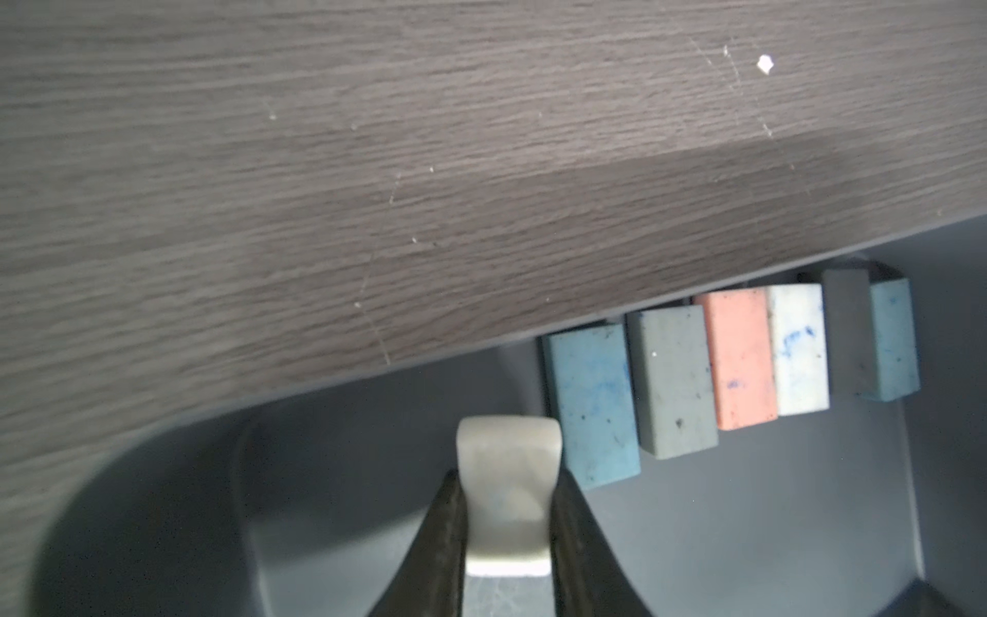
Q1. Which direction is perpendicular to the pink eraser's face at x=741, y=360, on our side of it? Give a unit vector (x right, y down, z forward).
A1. (0.23, 0.01, -0.97)

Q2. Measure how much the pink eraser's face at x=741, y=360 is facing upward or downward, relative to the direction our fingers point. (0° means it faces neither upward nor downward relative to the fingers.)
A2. upward by 28 deg

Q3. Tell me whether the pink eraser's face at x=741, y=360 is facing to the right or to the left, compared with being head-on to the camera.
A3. to the right

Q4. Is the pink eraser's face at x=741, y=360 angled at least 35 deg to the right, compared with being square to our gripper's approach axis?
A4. no

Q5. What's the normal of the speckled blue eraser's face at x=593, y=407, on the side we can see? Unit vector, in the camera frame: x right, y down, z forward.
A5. (0.23, 0.03, -0.97)

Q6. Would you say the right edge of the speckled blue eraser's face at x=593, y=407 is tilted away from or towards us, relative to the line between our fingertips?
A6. away from us

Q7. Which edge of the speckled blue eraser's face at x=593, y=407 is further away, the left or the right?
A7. the right edge

